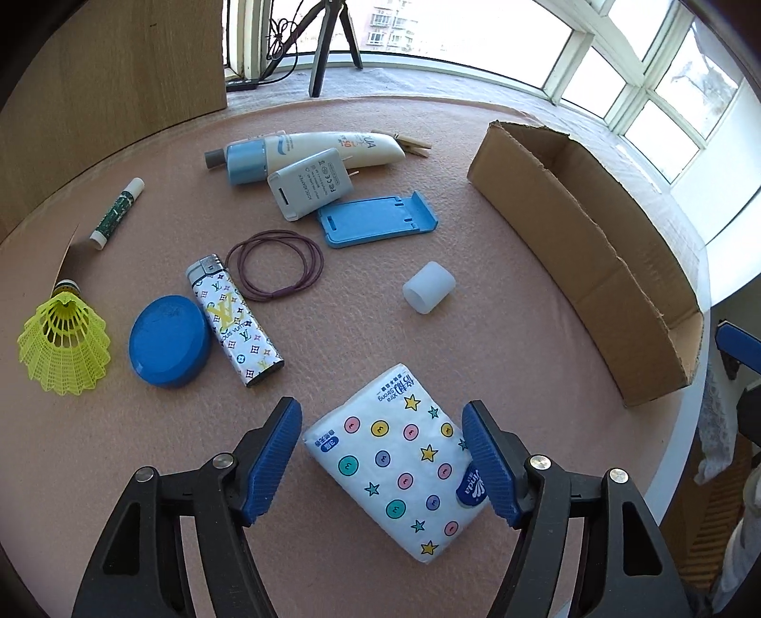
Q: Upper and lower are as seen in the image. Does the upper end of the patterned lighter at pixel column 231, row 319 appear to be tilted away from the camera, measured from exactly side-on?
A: yep
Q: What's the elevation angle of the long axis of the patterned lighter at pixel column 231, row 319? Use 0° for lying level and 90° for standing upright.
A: 0°
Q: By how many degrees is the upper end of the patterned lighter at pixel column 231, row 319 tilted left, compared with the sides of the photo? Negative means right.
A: 28
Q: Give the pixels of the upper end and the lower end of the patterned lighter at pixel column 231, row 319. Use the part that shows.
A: column 201, row 259 and column 265, row 378
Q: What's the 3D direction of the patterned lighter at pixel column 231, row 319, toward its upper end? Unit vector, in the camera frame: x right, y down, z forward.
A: (-0.62, -0.74, 0.27)
